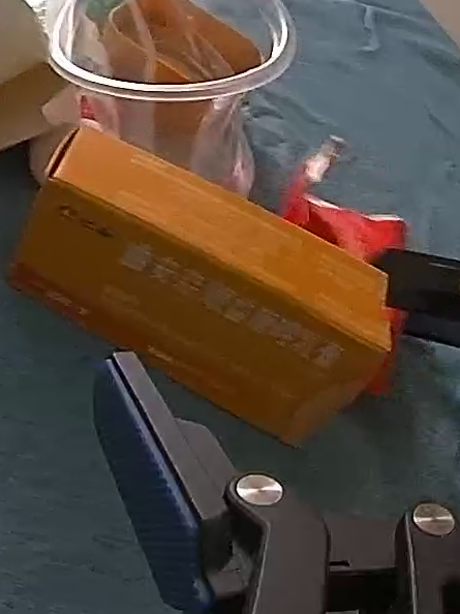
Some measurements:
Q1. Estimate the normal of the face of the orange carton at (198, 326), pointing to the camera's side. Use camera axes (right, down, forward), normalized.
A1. (-0.16, 0.66, -0.73)

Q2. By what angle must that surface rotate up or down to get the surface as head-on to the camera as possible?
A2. Turn it up by 44°.

